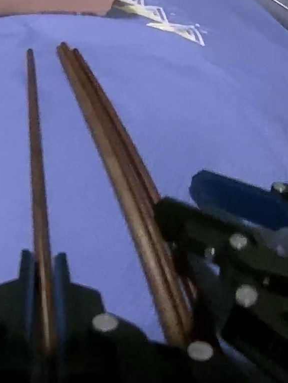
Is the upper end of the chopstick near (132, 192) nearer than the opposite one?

No.

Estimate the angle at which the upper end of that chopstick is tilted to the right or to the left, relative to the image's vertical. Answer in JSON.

{"direction": "left", "degrees": 22}

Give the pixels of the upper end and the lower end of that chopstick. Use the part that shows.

(63, 43) and (185, 347)

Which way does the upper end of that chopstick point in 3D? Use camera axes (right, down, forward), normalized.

(-0.36, -0.83, 0.42)

